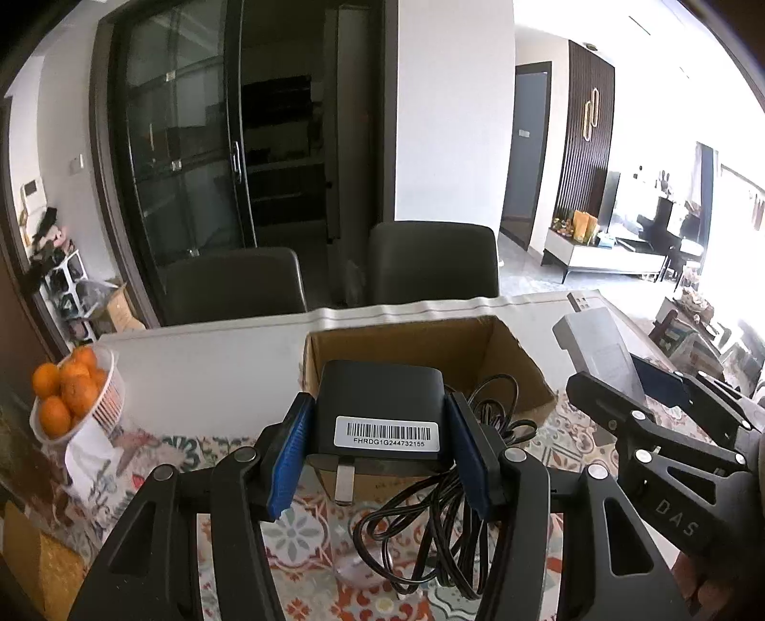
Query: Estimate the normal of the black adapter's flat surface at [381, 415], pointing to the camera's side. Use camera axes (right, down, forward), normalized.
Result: (0.08, -0.71, -0.70)
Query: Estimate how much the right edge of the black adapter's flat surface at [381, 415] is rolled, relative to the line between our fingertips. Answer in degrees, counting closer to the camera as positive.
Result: -3
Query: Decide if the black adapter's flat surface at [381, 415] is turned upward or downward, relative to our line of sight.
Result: upward
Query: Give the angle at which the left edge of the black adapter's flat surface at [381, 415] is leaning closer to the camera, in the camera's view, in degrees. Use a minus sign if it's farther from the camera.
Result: 5
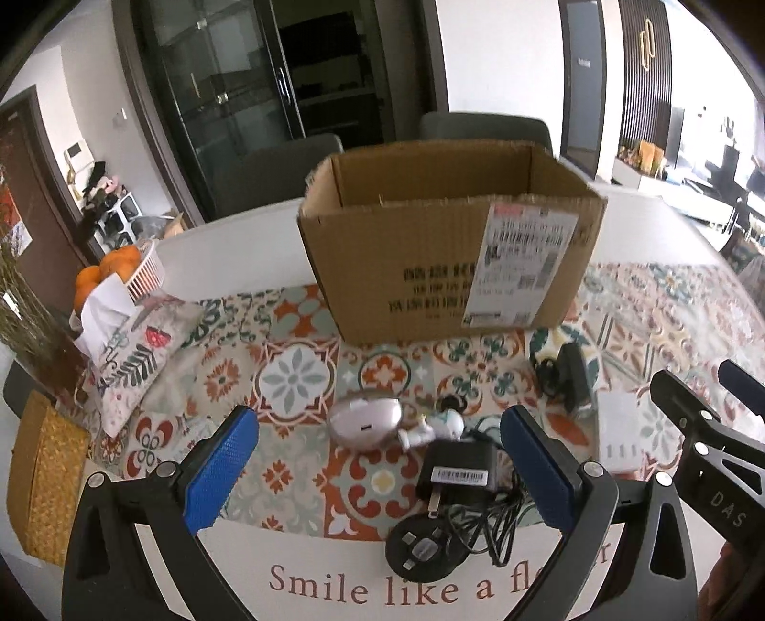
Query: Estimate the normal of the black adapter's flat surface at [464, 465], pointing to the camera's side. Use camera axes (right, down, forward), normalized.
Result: (-0.09, -0.90, -0.42)
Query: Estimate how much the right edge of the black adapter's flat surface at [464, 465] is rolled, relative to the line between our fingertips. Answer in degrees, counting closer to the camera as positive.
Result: 6
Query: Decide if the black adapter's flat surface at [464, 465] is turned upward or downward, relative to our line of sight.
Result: upward
